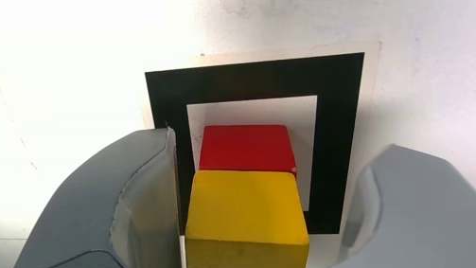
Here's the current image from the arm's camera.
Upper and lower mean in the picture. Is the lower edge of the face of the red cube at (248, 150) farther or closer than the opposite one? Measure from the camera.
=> Closer
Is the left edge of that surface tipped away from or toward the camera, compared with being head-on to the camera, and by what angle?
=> Toward by 1 deg
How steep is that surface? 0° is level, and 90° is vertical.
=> 90 deg
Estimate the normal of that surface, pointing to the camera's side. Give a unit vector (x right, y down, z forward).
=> x=-0.01, y=-0.87, z=-0.49
